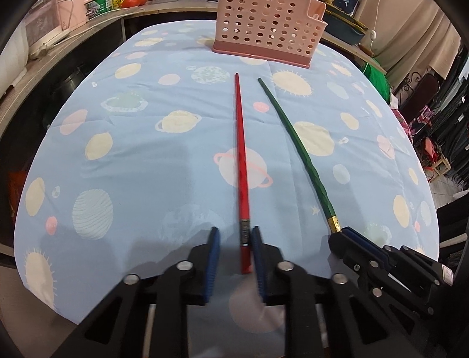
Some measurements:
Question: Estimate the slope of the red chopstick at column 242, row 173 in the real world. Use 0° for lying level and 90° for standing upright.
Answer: 0 deg

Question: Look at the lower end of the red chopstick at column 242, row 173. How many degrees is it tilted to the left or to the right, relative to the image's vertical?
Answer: 3 deg right

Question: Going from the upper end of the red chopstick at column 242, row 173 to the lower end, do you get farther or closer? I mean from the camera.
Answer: closer

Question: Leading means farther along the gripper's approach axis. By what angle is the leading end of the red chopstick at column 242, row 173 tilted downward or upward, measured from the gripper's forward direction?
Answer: 49 deg up

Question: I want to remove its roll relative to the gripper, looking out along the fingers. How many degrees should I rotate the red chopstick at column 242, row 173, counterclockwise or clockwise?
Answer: turn it 2 deg CW

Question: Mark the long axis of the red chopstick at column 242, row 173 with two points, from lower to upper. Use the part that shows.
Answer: column 246, row 274 and column 236, row 73

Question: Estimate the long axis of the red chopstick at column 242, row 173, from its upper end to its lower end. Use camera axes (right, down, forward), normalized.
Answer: [0.02, 0.89, -0.46]

